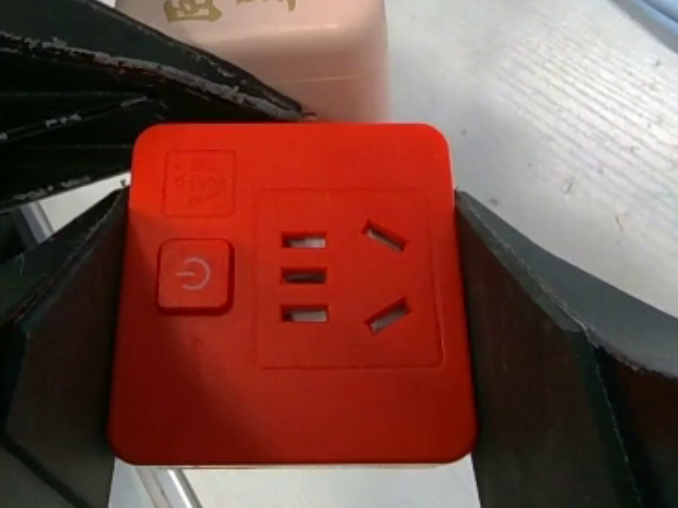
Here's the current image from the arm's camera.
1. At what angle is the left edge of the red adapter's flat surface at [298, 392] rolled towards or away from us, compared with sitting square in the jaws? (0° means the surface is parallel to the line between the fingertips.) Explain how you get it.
Normal (right, down, forward): x=0.05, y=-0.24, z=-0.97
Line between the fingertips: x=1.00, y=0.00, z=0.05
Result: 0°
